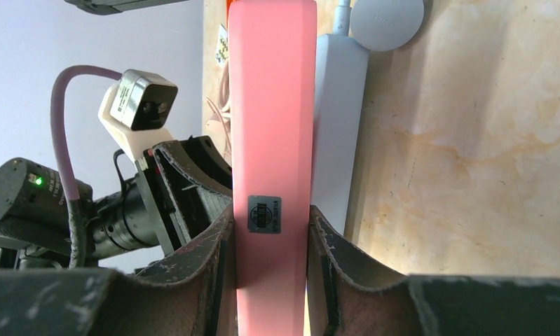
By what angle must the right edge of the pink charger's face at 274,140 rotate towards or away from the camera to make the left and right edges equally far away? Turn it 2 degrees away from the camera.
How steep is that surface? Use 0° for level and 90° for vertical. 64 degrees.
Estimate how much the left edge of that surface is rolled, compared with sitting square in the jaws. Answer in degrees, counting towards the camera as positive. -1
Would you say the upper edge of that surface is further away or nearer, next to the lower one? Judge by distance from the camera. Nearer.
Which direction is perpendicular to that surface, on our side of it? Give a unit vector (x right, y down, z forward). [-0.02, 0.25, -0.97]
